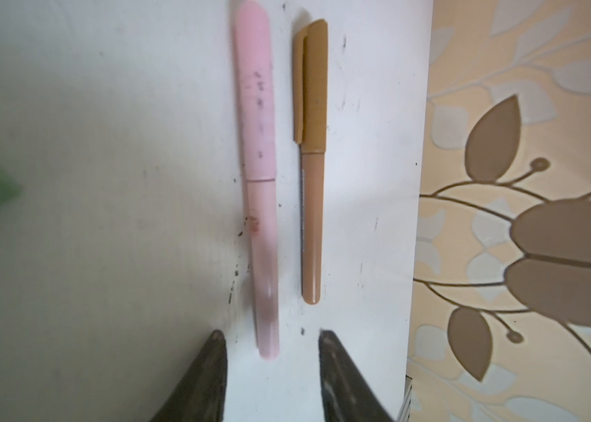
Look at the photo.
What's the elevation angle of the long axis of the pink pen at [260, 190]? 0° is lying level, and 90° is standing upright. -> 0 degrees.
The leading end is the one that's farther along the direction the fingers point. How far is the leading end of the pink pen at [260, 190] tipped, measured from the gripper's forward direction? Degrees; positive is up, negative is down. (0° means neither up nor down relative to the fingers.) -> 75
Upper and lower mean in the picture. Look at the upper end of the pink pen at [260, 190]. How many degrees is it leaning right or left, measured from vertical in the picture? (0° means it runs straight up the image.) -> 3 degrees left.
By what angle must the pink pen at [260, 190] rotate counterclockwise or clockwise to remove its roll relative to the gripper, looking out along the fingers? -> Turn it 3 degrees clockwise.
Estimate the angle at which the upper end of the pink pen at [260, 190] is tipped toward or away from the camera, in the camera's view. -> 11 degrees toward the camera.
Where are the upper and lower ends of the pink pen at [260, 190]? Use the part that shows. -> [250, 1] and [270, 359]
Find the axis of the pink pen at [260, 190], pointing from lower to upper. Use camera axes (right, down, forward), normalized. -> (-0.03, -0.98, -0.21)
